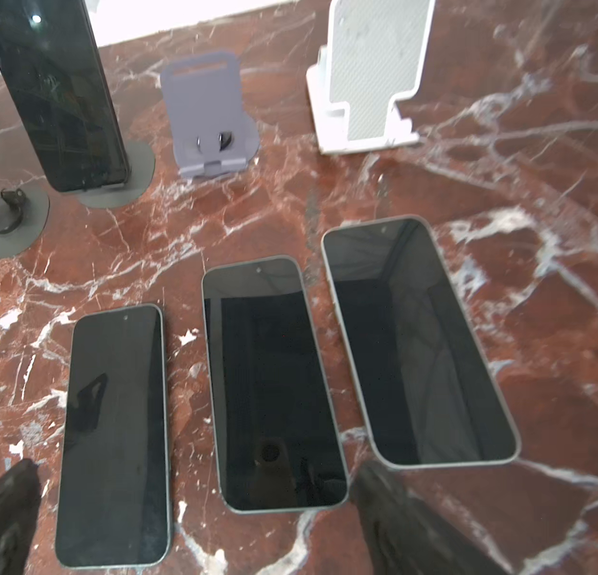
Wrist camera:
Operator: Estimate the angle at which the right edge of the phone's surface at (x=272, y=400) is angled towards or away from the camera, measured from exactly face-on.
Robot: 0°
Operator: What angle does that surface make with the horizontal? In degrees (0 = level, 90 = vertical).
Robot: 3°
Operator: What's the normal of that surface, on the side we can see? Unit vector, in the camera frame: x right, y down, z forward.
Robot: x=0.06, y=-0.41, z=-0.91
